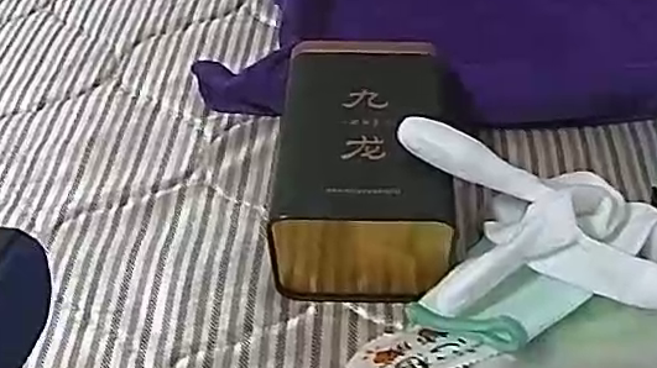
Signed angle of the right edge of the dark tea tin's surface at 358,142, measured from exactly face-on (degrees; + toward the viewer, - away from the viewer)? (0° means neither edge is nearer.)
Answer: 2
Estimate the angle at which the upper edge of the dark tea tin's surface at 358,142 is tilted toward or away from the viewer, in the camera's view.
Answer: Away by 44°
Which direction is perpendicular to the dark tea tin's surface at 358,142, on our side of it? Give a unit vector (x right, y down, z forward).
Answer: x=-0.05, y=-0.66, z=-0.75
